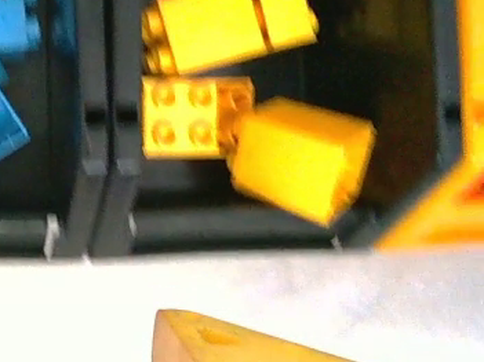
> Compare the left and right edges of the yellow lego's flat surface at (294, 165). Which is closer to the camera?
Right
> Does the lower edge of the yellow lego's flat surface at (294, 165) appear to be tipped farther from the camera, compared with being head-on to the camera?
Yes
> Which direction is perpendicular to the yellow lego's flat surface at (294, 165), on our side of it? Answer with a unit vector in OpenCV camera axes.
[-0.56, 0.19, -0.81]
